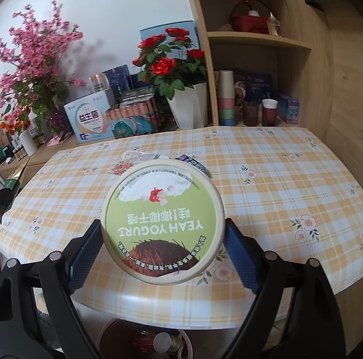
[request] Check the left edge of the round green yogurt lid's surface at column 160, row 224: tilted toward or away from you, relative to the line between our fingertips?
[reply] Away from me
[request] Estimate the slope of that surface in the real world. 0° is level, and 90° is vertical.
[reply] 32°
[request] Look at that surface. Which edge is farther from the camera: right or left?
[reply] The left edge
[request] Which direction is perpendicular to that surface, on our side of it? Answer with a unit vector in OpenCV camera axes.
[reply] (-0.10, -0.32, -0.94)
